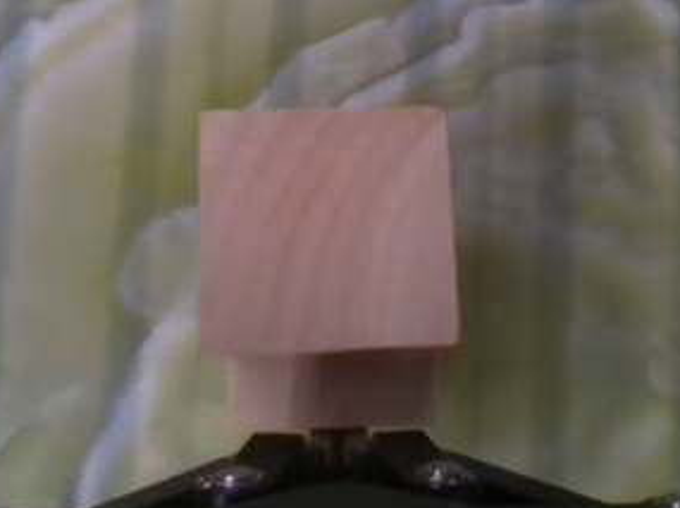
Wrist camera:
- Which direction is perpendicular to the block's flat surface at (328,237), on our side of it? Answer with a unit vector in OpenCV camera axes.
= (-0.03, -0.11, -0.99)
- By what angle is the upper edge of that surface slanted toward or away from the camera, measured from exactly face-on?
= away from the camera by 7 degrees
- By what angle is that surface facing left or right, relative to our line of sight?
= left by 2 degrees
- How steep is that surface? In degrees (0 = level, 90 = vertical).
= 5 degrees
